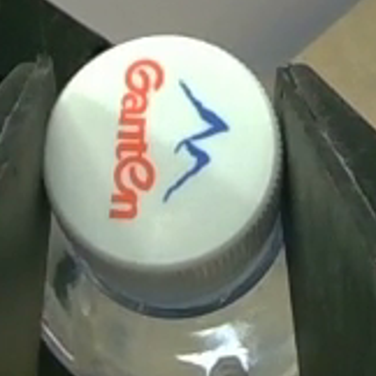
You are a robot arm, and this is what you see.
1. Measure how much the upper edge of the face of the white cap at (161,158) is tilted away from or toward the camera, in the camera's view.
away from the camera by 19°
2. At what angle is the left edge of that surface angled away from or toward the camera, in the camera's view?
away from the camera by 4°
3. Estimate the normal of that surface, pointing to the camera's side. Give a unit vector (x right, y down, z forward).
(-0.05, -0.30, -0.95)
